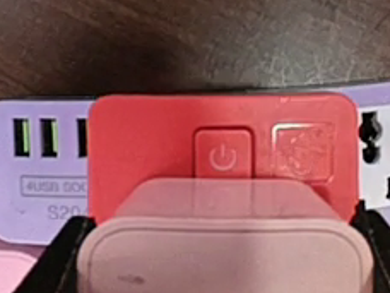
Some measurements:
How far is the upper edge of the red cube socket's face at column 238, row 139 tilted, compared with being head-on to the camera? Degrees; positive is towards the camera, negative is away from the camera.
-2
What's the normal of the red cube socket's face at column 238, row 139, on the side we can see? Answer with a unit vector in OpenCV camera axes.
x=-0.04, y=-0.02, z=-1.00
